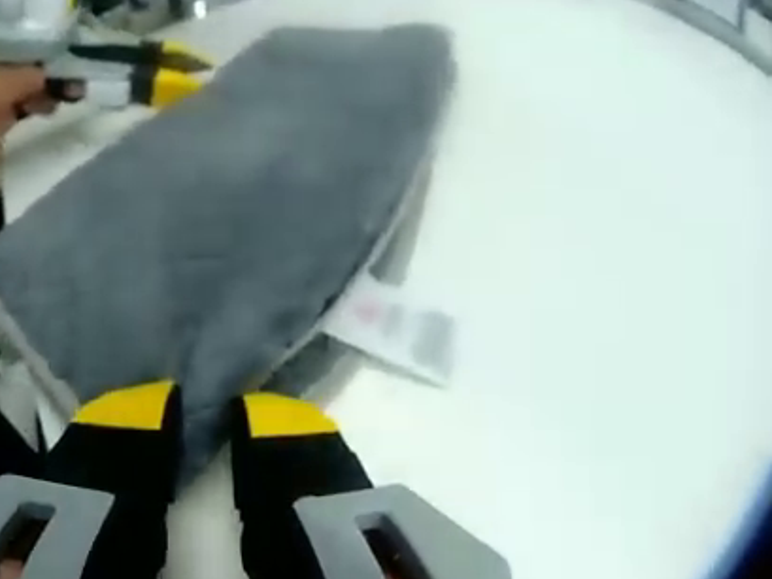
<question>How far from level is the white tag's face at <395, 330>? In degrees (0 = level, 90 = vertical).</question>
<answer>1°</answer>
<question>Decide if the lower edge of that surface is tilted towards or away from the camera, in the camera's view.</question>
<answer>towards</answer>
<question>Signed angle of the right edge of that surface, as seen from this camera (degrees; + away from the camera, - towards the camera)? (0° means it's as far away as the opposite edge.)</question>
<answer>7</answer>
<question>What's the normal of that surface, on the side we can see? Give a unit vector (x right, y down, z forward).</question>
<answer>[0.08, -0.61, -0.79]</answer>
